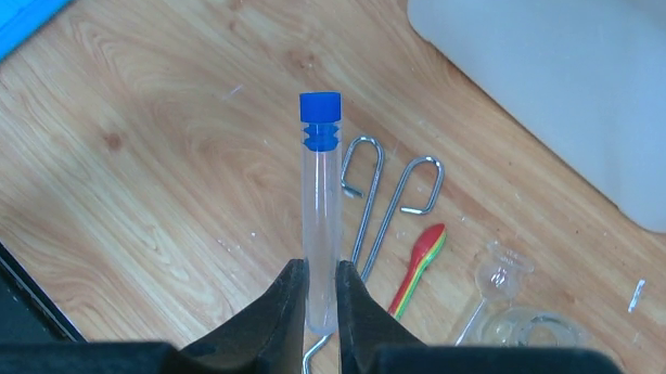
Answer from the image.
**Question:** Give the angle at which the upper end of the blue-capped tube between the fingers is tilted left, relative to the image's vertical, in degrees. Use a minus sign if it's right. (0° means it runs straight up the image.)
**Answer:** 0

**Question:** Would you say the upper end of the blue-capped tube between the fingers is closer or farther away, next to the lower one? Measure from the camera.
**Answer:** closer

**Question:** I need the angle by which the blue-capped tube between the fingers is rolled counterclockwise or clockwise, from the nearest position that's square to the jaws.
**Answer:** clockwise by 1 degree

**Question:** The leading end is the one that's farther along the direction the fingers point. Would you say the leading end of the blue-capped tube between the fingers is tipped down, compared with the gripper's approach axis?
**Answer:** no

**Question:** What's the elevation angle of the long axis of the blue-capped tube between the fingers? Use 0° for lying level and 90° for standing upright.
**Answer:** 32 degrees

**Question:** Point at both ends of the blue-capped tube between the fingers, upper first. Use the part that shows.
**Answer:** (321, 92) and (321, 335)

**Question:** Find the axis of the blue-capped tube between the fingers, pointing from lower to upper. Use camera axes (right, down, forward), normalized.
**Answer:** [0.01, -0.97, -0.24]

